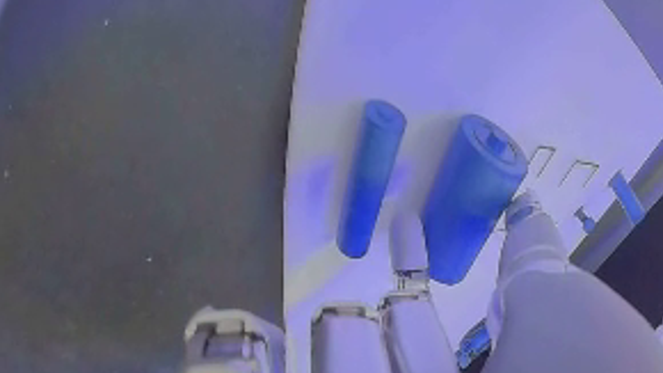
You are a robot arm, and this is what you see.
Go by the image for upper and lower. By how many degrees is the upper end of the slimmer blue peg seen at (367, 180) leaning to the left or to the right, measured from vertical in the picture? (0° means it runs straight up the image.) To the right by 14°.
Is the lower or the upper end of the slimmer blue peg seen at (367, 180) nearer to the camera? The upper end.
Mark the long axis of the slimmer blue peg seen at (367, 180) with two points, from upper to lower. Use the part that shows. (388, 103) and (349, 257)
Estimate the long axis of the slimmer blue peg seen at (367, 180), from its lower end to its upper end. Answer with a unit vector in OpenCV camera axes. (0.16, -0.78, -0.61)
